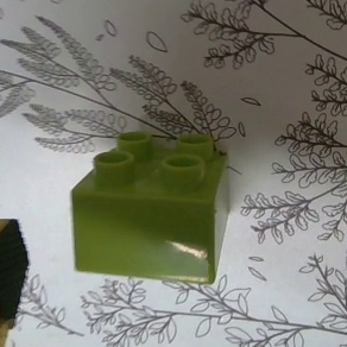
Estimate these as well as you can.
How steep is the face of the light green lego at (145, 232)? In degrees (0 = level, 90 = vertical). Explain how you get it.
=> Normal (right, down, forward): (-0.20, 0.35, -0.92)
Up: (-0.21, 0.36, -0.91)
Result: 1°
